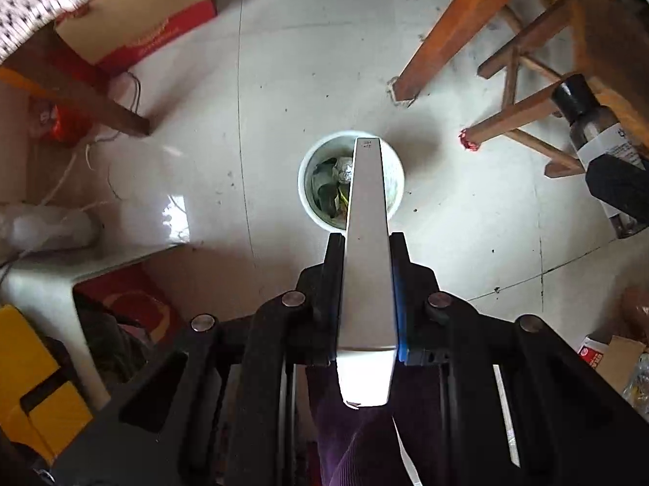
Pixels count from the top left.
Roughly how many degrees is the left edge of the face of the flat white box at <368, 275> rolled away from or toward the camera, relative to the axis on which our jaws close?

2° away

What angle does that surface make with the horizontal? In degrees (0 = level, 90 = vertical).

57°

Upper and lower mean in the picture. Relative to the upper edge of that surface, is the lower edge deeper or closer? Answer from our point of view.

Closer

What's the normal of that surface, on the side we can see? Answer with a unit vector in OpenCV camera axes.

(-0.11, -0.75, -0.65)

